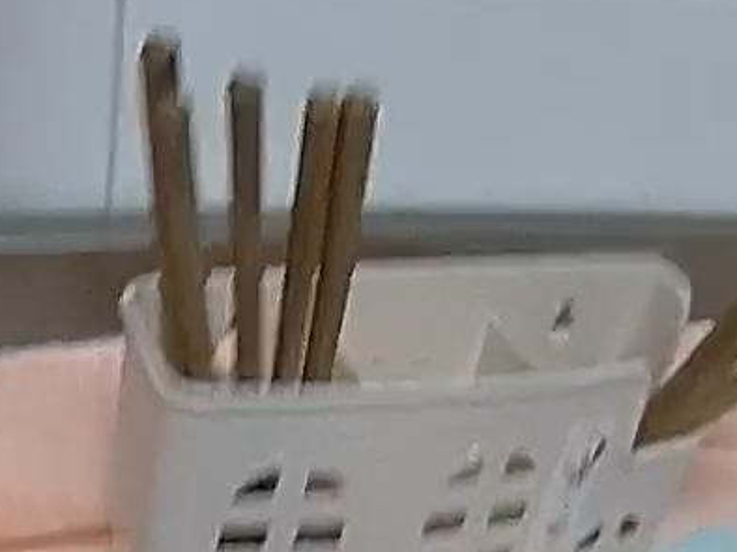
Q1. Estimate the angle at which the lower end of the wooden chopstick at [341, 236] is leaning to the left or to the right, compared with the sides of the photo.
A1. 9 degrees to the left

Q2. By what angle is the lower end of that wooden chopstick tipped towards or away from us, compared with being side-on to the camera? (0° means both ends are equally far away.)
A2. 49 degrees away from us

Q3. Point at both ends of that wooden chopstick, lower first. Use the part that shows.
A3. [317, 383] and [363, 88]

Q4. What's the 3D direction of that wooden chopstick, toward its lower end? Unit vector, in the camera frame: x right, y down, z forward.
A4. [-0.12, 0.63, 0.77]

